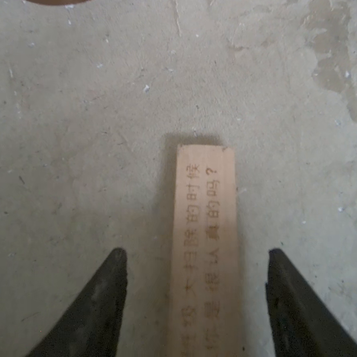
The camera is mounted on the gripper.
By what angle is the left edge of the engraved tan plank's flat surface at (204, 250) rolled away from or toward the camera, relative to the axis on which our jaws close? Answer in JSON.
{"direction": "toward", "degrees": 3}
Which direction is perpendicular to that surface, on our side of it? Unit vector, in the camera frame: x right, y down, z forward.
(-0.01, -0.11, -0.99)
